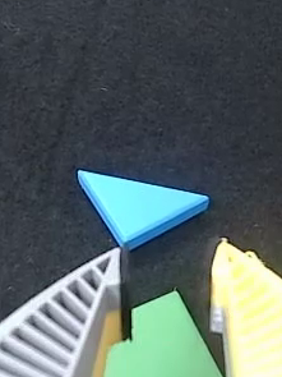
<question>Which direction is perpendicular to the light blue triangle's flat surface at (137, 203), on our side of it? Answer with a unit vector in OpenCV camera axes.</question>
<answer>(-0.03, -0.58, -0.81)</answer>
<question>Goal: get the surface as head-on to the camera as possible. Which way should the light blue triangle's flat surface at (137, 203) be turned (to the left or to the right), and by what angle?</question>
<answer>turn it 2° right</answer>
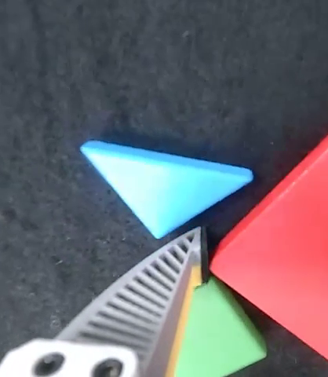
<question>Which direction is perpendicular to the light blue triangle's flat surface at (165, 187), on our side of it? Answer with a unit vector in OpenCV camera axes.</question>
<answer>(-0.12, 0.39, -0.91)</answer>
